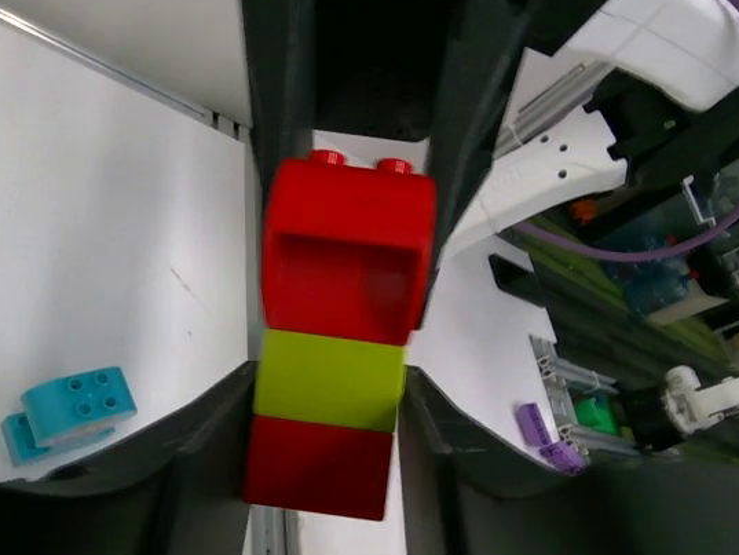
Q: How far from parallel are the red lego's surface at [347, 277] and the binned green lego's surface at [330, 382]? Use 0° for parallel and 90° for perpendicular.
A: 23°.
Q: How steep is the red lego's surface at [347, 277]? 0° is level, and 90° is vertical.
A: 70°.
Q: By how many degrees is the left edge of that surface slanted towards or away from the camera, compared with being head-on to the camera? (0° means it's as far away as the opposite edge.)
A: 6° away.
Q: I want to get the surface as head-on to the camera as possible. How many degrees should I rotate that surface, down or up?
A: Turn it 20° up.
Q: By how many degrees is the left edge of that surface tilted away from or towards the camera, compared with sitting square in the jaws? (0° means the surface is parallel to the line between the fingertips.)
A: 5° away.
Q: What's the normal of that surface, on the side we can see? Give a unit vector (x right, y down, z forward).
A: (-0.06, 0.34, -0.94)
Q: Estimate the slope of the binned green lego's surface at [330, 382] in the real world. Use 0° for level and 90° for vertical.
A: 53°.
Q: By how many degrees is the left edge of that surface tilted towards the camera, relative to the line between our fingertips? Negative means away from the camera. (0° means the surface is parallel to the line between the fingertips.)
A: -2
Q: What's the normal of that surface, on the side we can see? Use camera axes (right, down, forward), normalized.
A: (0.00, -0.04, -1.00)
